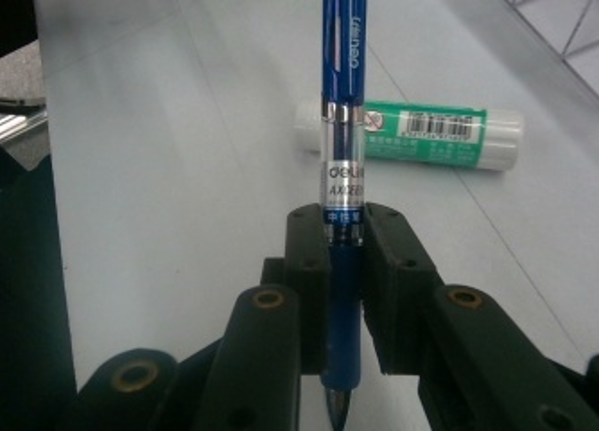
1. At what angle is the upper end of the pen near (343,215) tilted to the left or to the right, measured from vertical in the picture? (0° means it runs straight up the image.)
0 degrees
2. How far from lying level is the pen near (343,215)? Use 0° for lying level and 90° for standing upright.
29 degrees
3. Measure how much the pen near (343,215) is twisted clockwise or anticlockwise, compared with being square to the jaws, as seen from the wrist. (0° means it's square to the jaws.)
1 degree anticlockwise
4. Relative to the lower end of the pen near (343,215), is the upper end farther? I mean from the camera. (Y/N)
N
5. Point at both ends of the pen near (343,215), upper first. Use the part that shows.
(342,0) and (344,430)
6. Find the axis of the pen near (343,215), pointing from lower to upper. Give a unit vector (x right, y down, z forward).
[-0.02, -0.99, -0.13]
